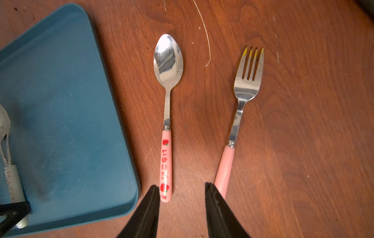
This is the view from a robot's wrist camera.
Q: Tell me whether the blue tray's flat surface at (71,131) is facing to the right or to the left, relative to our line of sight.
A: left
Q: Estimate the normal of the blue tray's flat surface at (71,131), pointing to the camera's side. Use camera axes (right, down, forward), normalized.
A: (-0.18, 0.05, -0.98)
